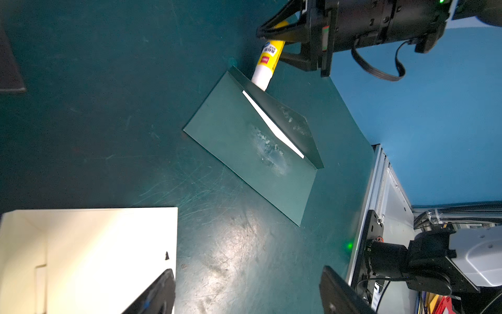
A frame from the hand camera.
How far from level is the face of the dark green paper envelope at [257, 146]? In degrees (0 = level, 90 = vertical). 0°
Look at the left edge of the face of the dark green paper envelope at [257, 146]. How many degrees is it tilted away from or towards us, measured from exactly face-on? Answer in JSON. {"direction": "towards", "degrees": 38}
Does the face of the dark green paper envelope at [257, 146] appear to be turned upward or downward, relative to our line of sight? up
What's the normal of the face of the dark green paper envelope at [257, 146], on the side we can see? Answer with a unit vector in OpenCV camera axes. (0.57, -0.19, -0.80)
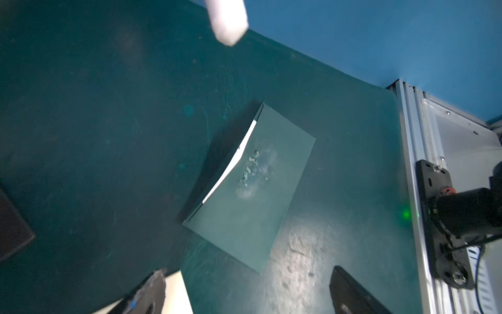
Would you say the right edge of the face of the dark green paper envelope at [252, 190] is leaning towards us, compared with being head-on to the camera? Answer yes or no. no
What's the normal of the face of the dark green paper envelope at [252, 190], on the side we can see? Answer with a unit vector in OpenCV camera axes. (0.26, -0.41, -0.87)
